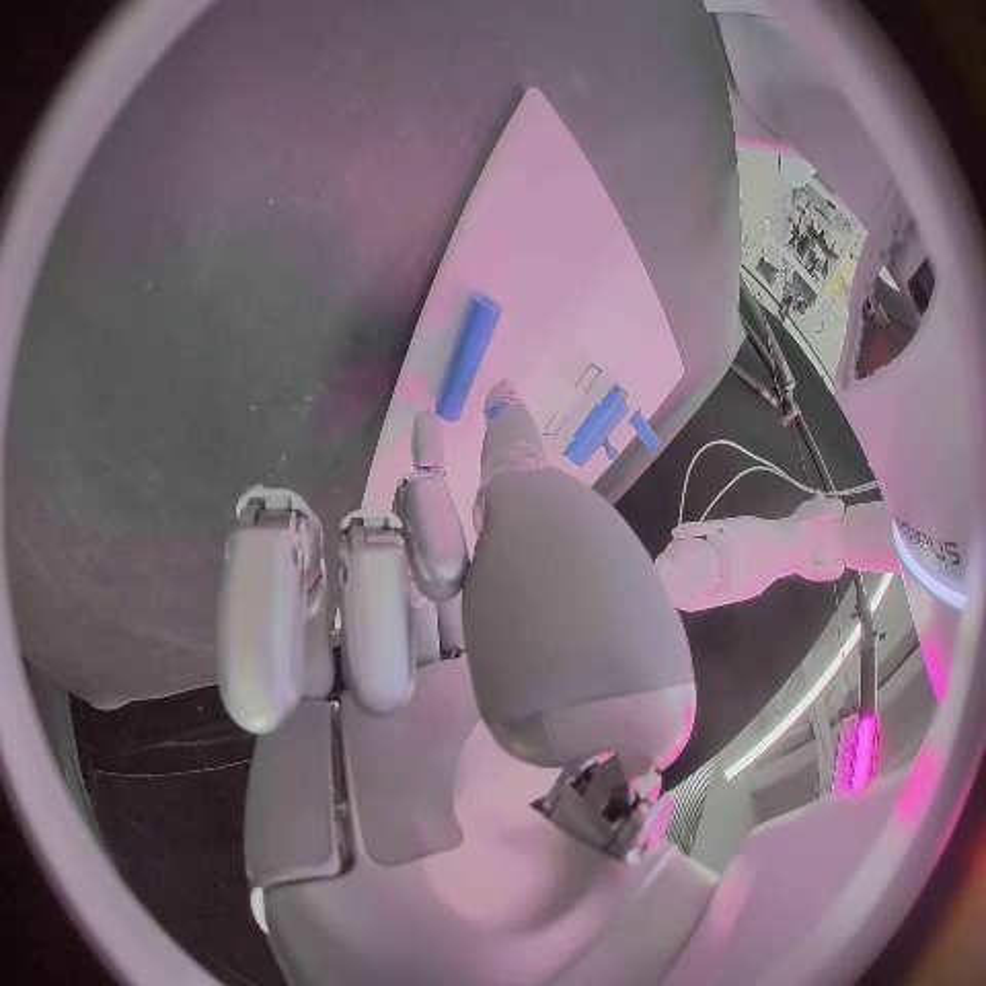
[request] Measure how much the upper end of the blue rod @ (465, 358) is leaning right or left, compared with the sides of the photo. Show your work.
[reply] Ends: upper (489, 298); lower (443, 419)
Result: right by 21°
